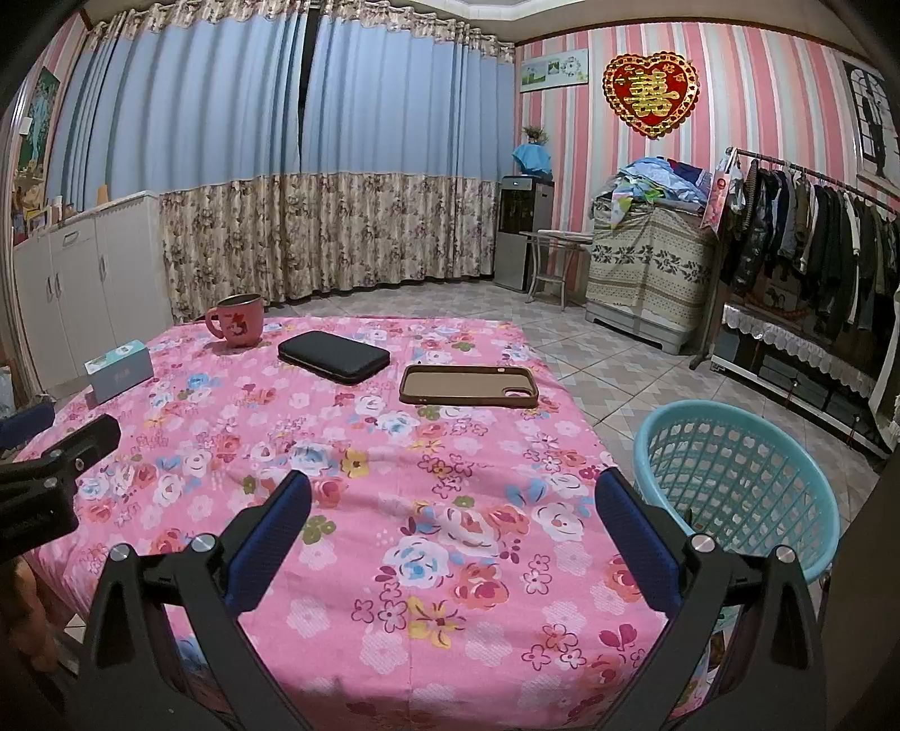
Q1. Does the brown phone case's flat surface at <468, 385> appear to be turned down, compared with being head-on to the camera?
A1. No.

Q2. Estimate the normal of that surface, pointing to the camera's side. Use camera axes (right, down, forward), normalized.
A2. [0.03, -0.90, -0.44]

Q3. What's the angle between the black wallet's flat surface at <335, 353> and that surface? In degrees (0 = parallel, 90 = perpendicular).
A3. 1°.

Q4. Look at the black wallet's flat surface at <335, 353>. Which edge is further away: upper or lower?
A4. Upper.

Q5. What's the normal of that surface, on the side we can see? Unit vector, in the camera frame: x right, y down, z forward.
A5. [0.04, -0.89, -0.45]

